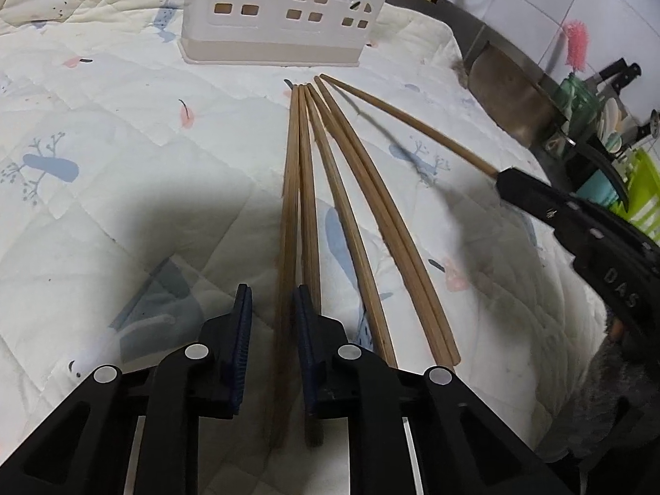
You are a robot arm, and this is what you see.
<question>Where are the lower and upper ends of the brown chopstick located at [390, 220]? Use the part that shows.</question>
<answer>[449, 368] and [312, 80]</answer>
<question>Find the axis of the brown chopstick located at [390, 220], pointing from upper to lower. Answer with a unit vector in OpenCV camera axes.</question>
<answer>x=0.32, y=0.87, z=-0.39</answer>
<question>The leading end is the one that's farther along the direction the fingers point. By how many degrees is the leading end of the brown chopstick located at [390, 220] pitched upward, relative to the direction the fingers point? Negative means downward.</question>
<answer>42</answer>
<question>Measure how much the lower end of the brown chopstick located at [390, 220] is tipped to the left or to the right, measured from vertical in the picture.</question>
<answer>26 degrees to the right.</answer>
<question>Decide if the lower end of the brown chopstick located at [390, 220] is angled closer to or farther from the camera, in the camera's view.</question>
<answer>Closer to the camera.</answer>
